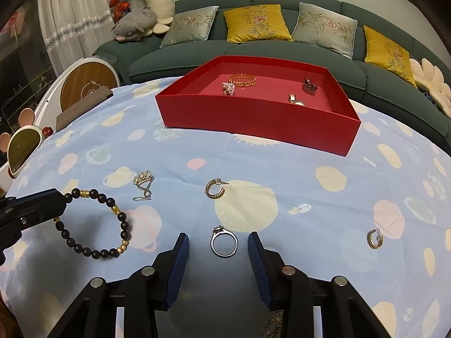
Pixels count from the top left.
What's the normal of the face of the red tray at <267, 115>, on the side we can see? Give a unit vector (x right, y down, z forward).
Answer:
(-0.33, 0.71, -0.62)
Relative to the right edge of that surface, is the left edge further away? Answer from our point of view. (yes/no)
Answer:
yes
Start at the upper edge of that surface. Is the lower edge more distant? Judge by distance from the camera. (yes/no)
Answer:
yes
